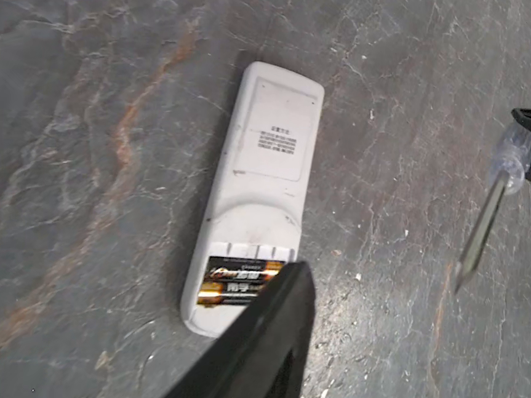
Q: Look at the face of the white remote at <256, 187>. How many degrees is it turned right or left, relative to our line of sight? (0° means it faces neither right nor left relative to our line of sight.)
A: right by 21 degrees
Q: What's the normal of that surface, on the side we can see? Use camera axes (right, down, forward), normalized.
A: x=0.38, y=-0.02, z=-0.92
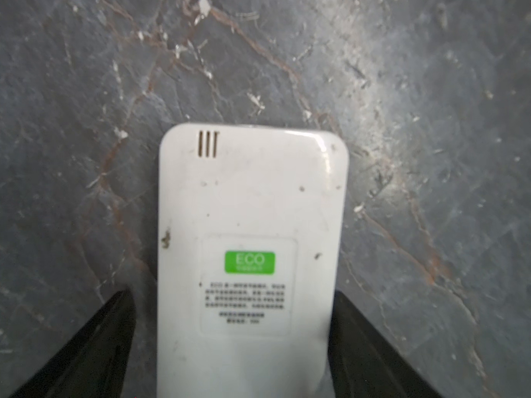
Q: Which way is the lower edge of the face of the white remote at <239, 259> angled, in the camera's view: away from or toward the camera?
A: away from the camera
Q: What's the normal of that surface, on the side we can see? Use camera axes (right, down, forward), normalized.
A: x=0.15, y=0.27, z=-0.95
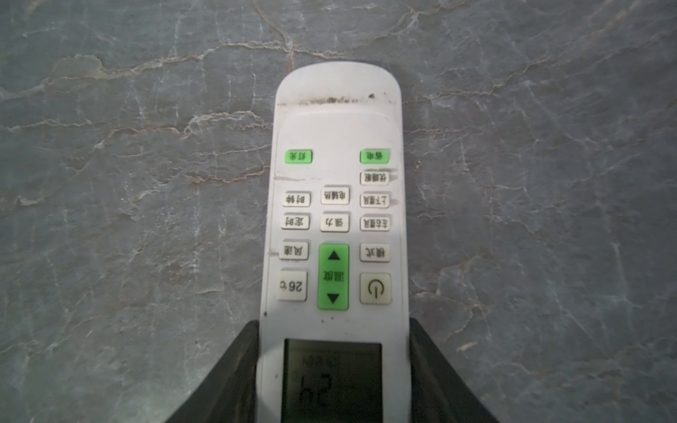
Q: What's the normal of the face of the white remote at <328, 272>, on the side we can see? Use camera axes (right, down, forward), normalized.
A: x=-0.03, y=-0.17, z=-0.98
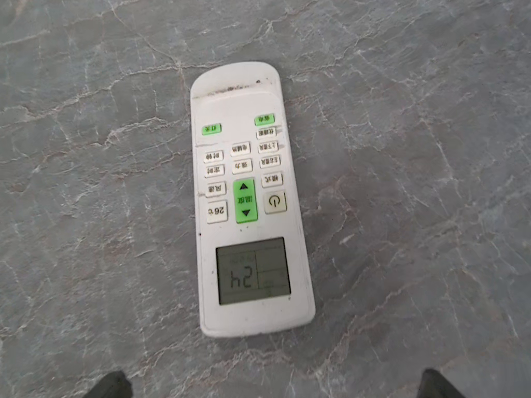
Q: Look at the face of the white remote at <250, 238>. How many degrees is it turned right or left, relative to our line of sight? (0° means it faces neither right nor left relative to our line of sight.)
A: left by 10 degrees
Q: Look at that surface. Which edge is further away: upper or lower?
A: the upper edge
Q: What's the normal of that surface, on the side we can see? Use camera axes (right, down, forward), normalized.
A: x=-0.13, y=-0.35, z=-0.93
